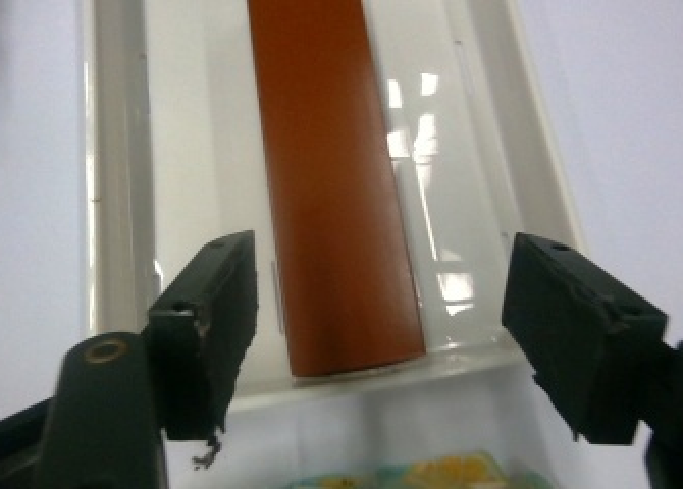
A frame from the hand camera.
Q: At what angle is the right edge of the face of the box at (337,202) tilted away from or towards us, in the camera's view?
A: Away by 7°.
